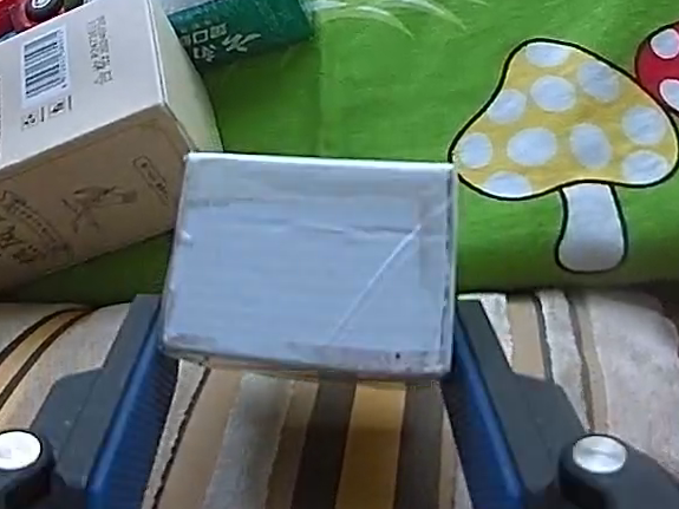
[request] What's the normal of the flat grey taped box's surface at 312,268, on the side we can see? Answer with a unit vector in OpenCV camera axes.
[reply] x=0.03, y=-0.26, z=-0.97
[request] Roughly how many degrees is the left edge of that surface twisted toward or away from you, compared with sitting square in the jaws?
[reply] 1 degree away
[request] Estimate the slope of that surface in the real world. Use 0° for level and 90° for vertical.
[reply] 16 degrees
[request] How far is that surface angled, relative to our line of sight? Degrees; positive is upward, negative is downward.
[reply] 14
